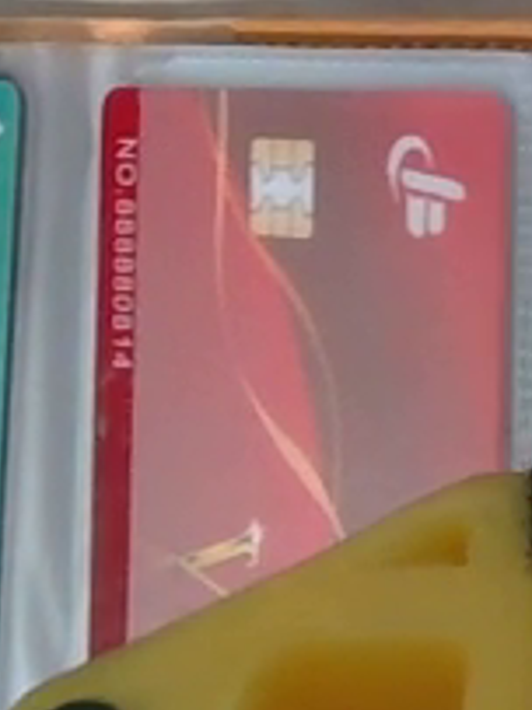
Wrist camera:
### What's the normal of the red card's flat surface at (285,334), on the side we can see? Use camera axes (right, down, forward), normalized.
x=-0.60, y=0.14, z=-0.79

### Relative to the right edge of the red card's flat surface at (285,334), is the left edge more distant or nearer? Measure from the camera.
more distant

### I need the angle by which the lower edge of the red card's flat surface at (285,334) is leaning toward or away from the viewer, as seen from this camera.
away by 9 degrees

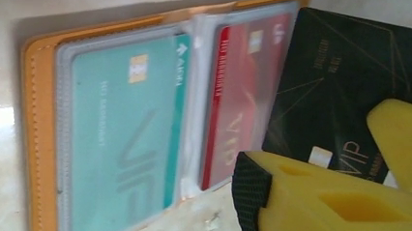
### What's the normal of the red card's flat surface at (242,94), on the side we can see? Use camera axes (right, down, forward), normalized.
x=0.72, y=0.42, z=-0.55

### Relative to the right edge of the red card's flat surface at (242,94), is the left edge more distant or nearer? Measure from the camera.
nearer

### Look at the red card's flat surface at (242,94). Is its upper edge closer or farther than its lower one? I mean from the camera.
closer

